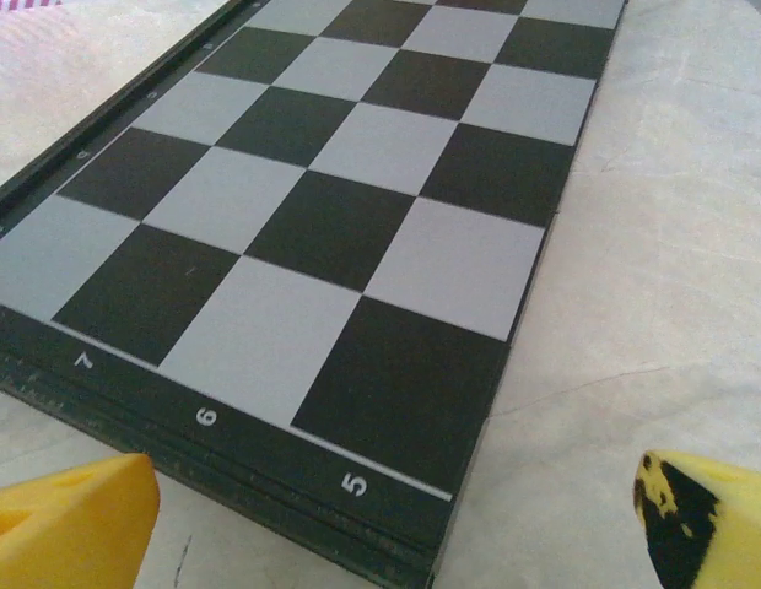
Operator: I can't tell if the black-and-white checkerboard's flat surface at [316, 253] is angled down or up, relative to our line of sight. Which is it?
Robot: up
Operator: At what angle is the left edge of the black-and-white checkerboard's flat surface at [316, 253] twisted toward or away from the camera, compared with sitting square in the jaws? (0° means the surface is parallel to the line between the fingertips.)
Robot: 3 deg away
